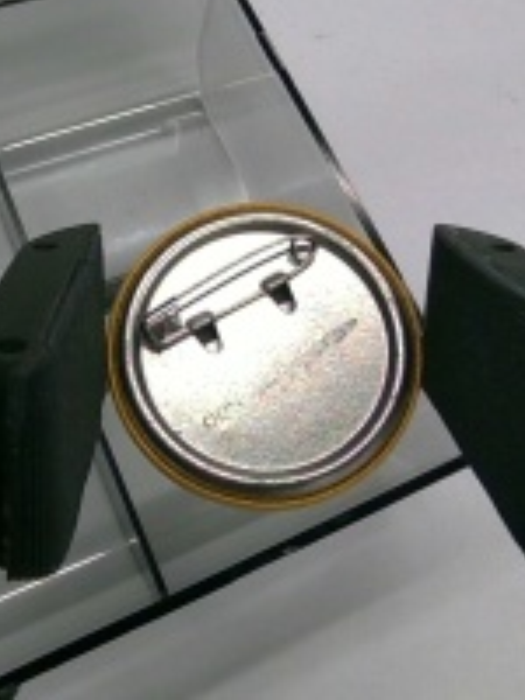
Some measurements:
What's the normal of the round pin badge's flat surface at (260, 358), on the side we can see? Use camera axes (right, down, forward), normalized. (0.13, -0.08, -0.99)
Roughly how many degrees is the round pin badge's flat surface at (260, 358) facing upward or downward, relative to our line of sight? 4 degrees up
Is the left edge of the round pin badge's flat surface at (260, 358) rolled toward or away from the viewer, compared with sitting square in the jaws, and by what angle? 4 degrees toward
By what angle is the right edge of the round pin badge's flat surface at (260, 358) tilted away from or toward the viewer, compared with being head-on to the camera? 8 degrees away
